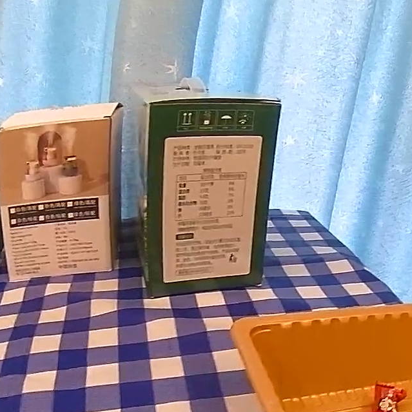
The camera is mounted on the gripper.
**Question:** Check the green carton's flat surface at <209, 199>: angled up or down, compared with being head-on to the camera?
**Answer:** Down

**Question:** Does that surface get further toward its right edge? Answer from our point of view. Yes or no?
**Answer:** Yes

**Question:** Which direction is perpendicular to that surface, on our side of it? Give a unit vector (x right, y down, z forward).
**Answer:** x=0.20, y=0.30, z=-0.93

